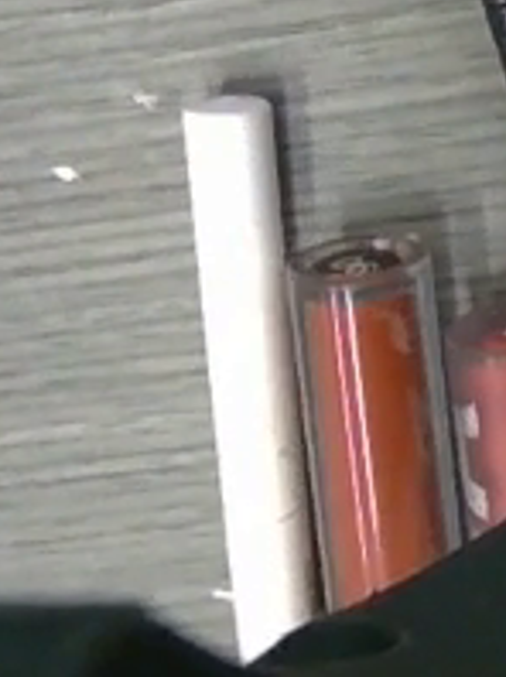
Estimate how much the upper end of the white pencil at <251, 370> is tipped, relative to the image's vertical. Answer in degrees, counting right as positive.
-6
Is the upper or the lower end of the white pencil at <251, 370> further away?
Lower
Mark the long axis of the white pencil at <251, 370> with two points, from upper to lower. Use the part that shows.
<225, 94> and <279, 652>
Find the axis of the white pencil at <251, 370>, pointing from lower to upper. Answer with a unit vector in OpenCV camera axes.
[-0.10, -0.91, -0.39]
